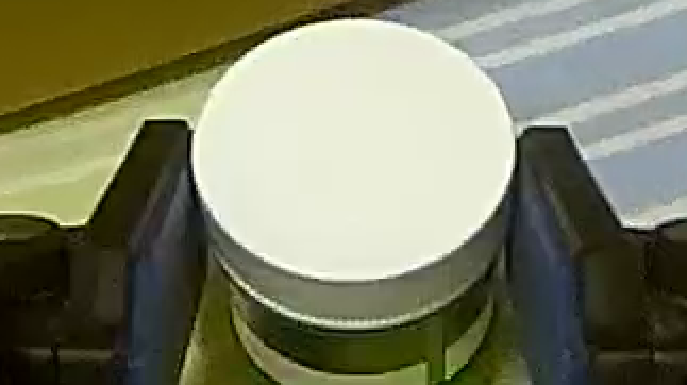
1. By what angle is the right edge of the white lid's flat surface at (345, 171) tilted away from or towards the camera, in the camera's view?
towards the camera by 4°
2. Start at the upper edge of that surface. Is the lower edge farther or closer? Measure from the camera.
closer
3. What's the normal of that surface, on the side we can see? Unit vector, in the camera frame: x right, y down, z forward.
x=-0.05, y=-0.54, z=-0.84
